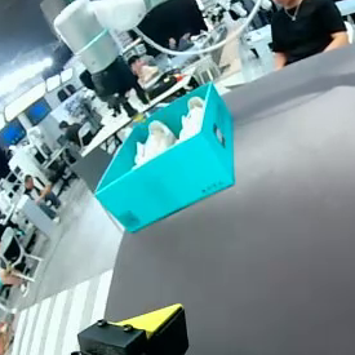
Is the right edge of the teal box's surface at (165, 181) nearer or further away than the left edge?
nearer
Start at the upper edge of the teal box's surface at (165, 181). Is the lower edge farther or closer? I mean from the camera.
farther
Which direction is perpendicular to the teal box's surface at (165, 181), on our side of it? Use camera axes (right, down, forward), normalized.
[-0.11, 0.59, -0.80]
